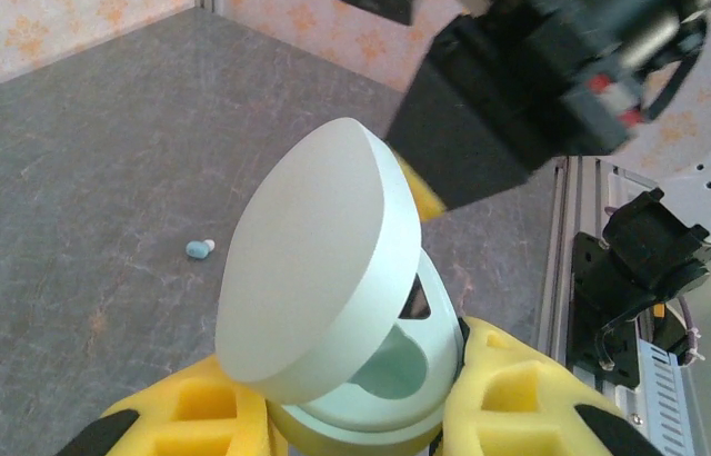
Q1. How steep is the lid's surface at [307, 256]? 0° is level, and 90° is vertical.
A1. 55 degrees

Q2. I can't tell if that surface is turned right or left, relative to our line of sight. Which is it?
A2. left

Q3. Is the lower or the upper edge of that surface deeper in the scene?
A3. upper

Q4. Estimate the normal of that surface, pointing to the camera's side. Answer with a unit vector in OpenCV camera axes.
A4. [-0.68, -0.51, -0.53]

